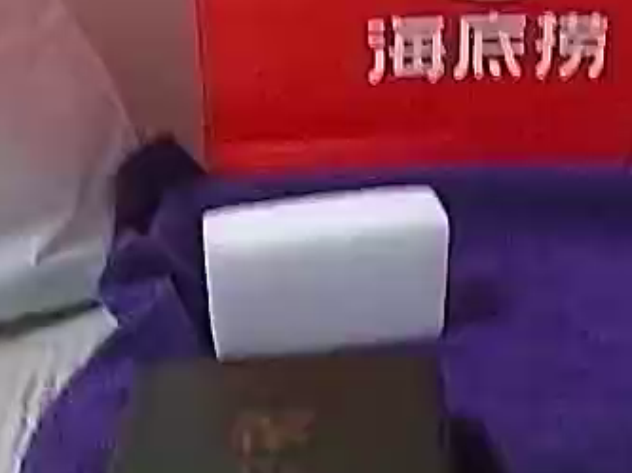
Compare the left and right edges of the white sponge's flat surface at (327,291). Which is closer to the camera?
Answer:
left
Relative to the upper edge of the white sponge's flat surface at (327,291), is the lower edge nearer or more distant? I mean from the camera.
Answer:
more distant
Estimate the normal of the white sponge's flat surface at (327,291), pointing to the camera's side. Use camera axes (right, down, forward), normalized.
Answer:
x=0.16, y=0.38, z=-0.91
